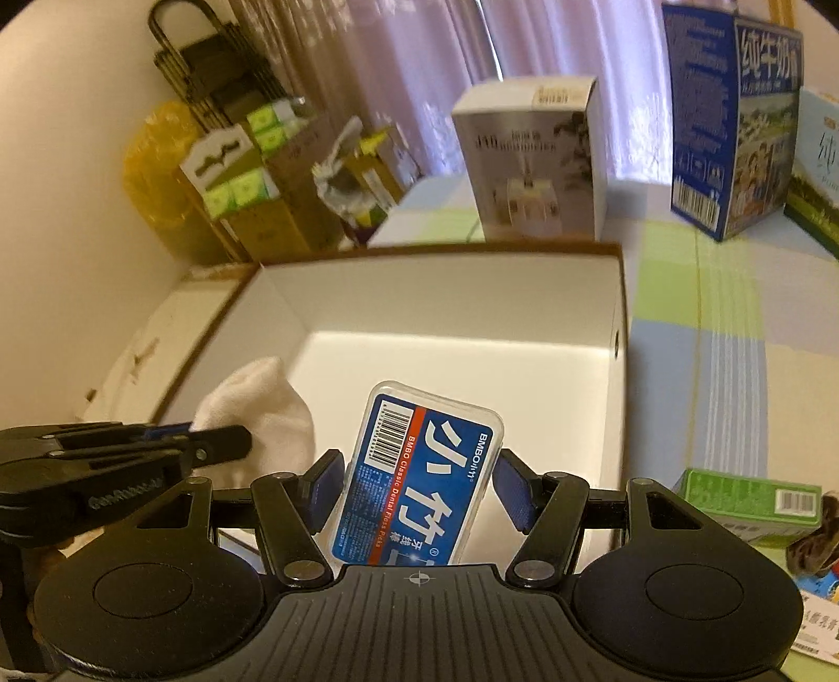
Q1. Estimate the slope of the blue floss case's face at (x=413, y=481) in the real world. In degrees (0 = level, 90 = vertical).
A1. 31 degrees

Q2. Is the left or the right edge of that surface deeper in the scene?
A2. the left edge

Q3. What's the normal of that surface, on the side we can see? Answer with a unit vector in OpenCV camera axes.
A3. x=-0.28, y=-0.15, z=-0.95

